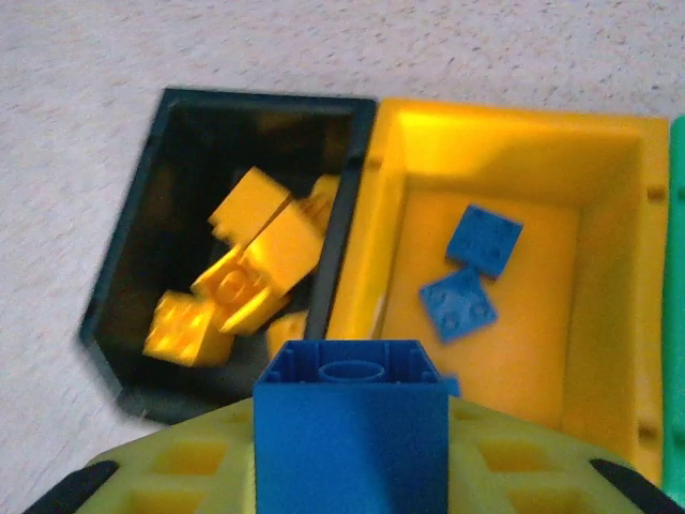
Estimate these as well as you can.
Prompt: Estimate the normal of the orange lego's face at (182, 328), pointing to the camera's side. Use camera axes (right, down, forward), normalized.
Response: [-0.19, -0.24, -0.95]

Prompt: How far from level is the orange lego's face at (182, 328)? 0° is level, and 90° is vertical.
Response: 2 degrees

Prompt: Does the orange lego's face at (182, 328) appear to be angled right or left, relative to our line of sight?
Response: left

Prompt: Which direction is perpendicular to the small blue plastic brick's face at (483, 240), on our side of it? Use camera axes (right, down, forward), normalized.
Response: [-0.17, -0.23, -0.96]

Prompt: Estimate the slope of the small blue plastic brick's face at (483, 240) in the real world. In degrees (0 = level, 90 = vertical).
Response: 4 degrees

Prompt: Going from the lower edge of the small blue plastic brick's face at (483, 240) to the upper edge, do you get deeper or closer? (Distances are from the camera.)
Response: deeper

